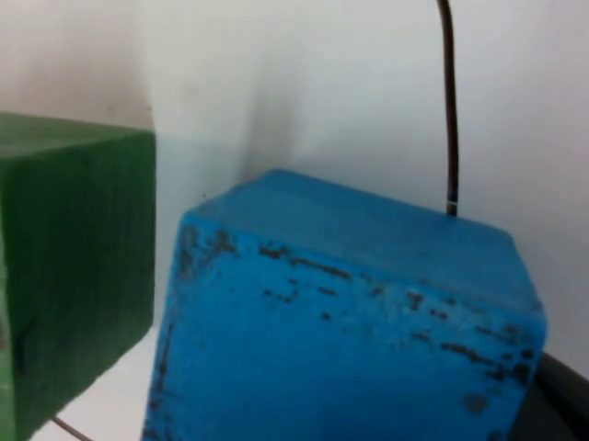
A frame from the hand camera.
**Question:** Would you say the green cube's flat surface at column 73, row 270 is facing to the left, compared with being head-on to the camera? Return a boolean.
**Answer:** false

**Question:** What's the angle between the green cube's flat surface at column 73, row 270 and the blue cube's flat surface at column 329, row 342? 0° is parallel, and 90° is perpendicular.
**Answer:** 89°

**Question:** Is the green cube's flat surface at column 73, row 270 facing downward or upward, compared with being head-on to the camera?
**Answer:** down

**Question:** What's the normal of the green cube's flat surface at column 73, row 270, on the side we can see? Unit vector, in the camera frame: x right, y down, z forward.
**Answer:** (0.97, 0.13, -0.18)

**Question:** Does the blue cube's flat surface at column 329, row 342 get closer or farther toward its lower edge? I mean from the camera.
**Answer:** farther

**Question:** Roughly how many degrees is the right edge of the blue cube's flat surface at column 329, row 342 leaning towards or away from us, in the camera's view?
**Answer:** 8° towards

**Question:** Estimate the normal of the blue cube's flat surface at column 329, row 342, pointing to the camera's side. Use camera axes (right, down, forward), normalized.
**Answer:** (-0.19, 0.24, -0.95)

